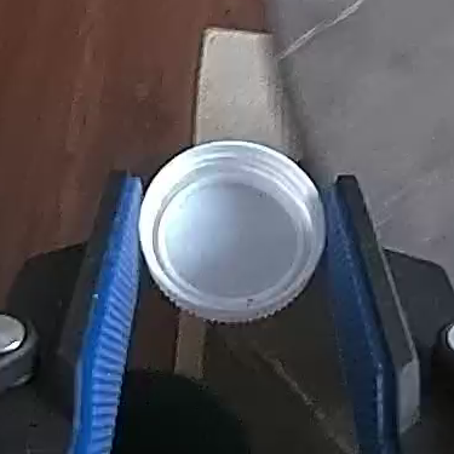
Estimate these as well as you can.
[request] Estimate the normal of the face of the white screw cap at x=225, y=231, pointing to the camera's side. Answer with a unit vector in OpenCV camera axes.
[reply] (0.10, -0.13, -0.99)
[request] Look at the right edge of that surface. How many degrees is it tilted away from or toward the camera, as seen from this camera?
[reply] 5 deg away
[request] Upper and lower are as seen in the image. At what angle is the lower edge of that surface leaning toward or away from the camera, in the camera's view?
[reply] 7 deg toward
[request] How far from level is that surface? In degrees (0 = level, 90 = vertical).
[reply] 18 deg
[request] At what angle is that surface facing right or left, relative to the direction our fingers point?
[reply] 7 deg right
